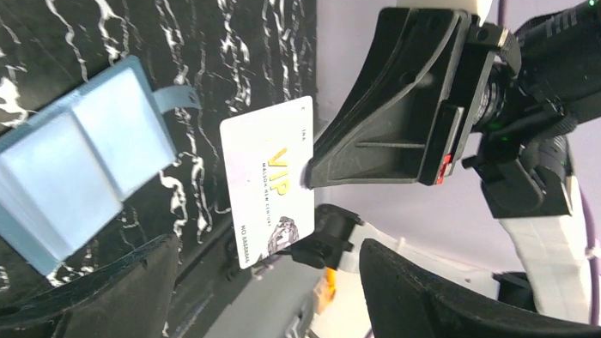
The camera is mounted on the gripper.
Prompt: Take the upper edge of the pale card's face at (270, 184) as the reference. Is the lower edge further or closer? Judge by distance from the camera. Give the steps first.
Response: Normal (right, down, forward): [0.61, 0.33, -0.72]
Result: further

